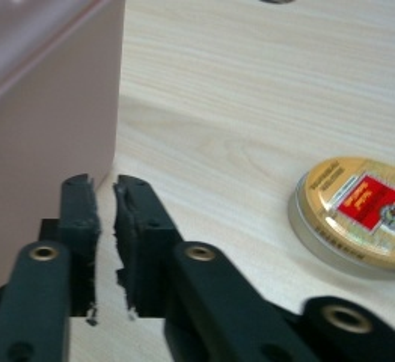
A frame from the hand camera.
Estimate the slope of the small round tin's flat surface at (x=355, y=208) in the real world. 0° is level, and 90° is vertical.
1 degree

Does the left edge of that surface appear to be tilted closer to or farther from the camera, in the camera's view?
closer

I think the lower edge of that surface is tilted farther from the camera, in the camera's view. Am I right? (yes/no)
no

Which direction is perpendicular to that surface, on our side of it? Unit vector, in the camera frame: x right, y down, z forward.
x=0.20, y=-0.60, z=-0.77

